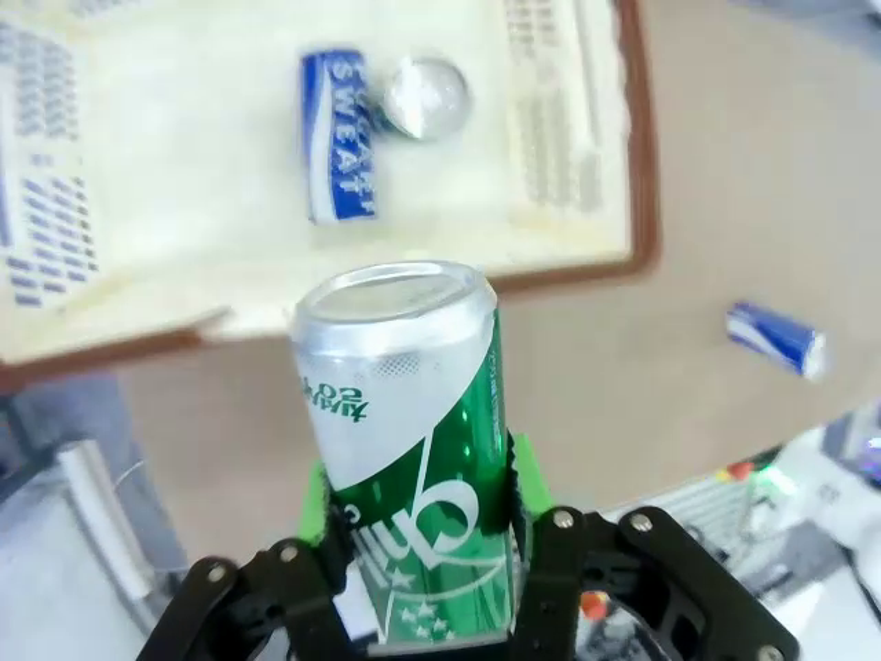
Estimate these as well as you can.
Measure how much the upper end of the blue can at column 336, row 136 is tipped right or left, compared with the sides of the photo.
4° left
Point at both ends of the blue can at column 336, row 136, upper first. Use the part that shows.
column 330, row 50 and column 343, row 221
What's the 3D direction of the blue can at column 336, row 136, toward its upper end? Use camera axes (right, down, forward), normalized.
x=-0.06, y=-0.95, z=-0.32
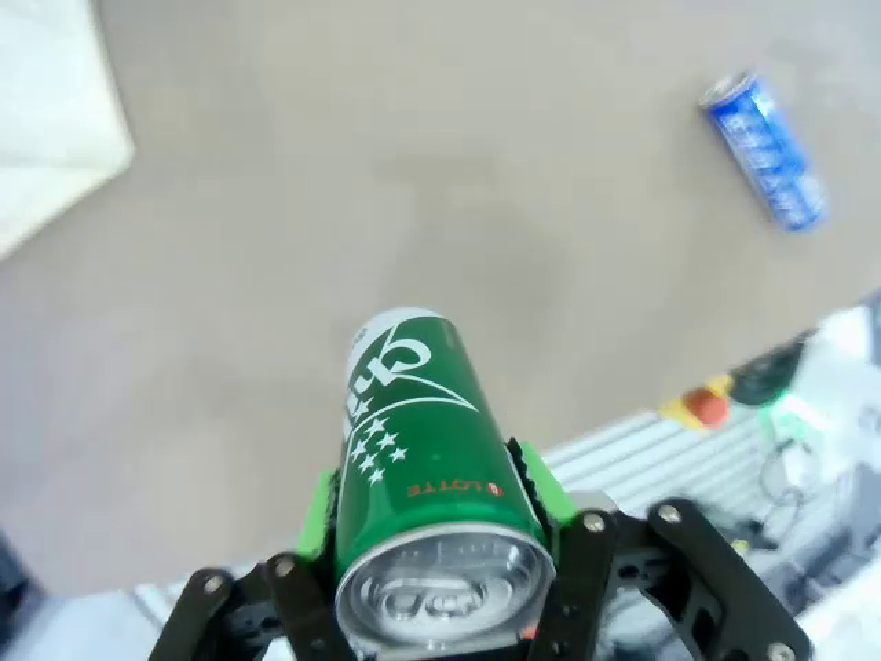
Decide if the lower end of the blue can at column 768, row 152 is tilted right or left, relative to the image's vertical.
right
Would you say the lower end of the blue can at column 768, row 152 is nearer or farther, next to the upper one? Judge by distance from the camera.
farther
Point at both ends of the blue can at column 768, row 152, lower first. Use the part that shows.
column 806, row 229 and column 724, row 78
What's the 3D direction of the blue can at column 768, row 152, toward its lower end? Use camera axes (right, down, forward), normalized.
x=0.67, y=0.69, z=0.27
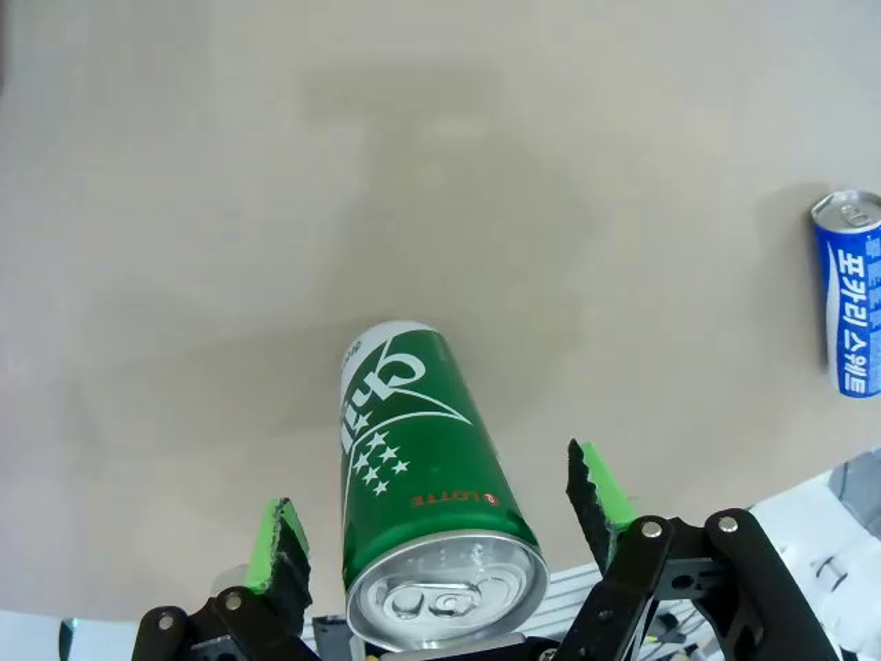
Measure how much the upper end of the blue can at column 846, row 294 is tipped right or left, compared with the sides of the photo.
4° left
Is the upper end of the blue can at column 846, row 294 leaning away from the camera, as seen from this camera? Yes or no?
no
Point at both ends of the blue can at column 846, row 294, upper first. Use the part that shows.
column 833, row 191 and column 848, row 398
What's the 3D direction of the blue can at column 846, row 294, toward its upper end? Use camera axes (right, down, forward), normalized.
x=-0.42, y=-0.85, z=-0.34
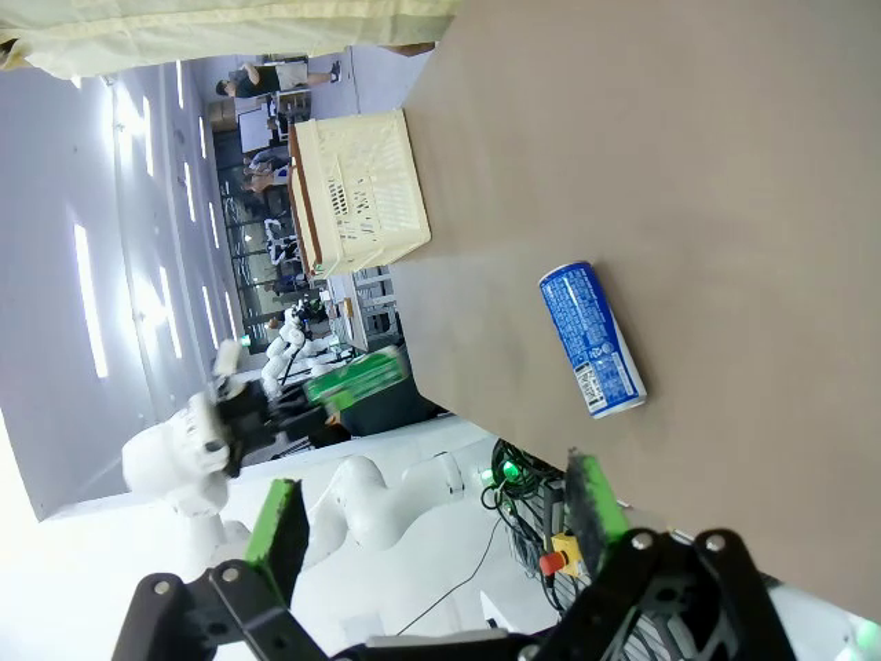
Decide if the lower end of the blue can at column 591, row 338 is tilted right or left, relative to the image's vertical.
right
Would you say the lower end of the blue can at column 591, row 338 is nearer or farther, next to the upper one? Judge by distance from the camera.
nearer
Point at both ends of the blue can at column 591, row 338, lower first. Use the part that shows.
column 621, row 411 and column 559, row 266
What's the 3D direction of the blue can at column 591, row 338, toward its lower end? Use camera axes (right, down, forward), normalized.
x=0.31, y=0.90, z=-0.31
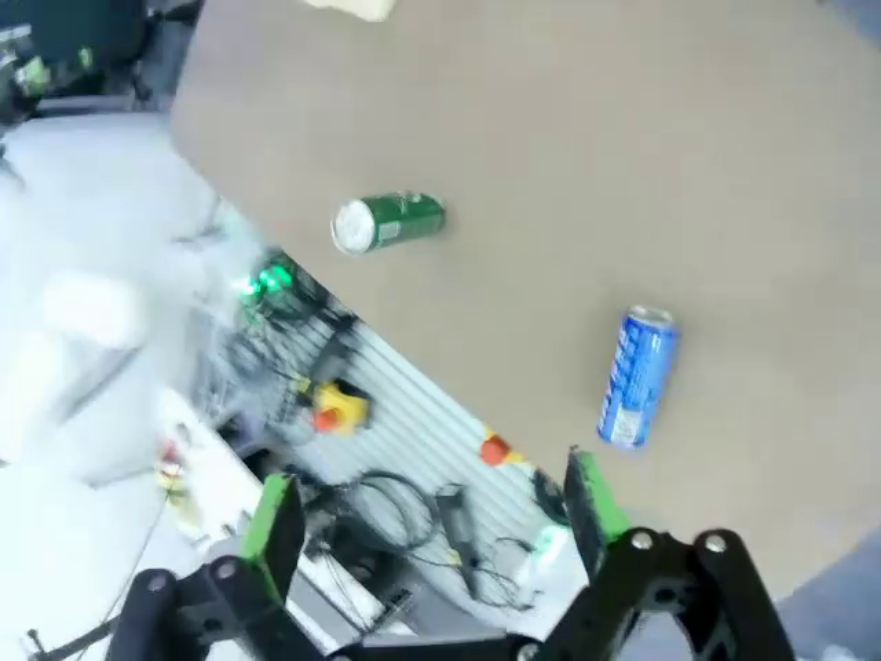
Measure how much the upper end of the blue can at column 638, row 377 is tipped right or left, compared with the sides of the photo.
17° right
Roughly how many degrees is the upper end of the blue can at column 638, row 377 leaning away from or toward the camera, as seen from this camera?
22° toward
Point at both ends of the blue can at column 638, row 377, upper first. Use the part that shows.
column 658, row 309 and column 615, row 445
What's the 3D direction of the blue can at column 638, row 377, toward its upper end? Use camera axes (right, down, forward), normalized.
x=0.13, y=-0.92, z=-0.36
